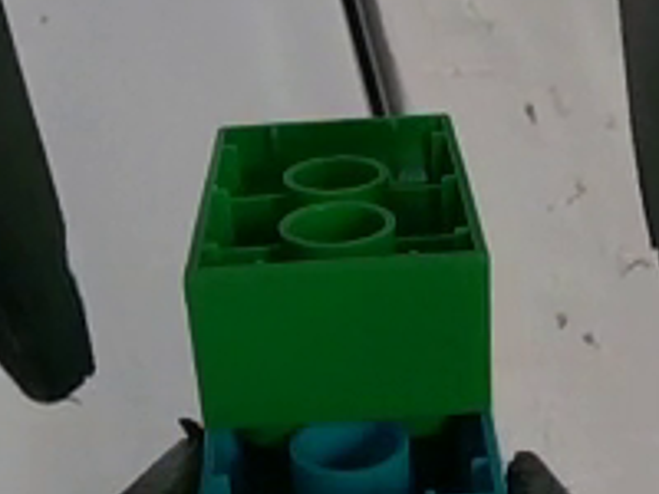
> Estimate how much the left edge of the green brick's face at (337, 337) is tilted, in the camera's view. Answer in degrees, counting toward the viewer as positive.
1
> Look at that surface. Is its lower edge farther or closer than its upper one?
Farther.
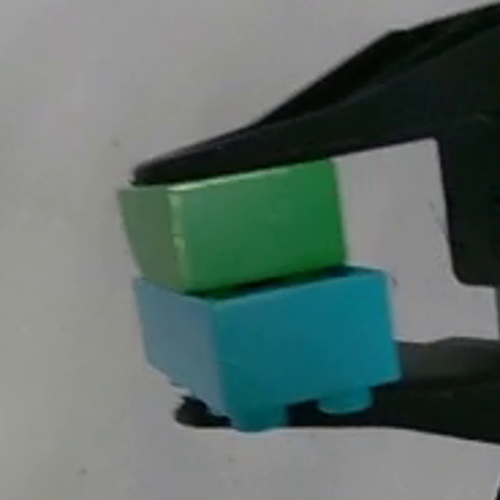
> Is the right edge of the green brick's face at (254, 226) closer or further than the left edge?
Further.
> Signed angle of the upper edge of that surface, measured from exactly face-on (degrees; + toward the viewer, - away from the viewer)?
-11
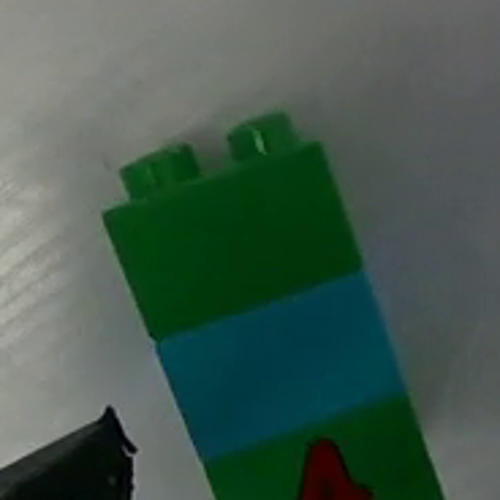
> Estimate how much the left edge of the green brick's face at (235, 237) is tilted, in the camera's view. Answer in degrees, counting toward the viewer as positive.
-2
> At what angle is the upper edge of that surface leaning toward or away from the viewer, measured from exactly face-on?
8 deg toward the viewer.
